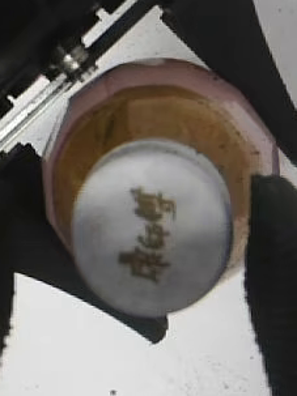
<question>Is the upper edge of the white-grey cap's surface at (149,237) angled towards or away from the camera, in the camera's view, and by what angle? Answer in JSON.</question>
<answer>{"direction": "towards", "degrees": 12}</answer>
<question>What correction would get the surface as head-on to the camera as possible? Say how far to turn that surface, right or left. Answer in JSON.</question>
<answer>{"turn": "right", "degrees": 3}</answer>
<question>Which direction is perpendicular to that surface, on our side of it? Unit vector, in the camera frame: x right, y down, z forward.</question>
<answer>(-0.05, 0.15, -0.99)</answer>
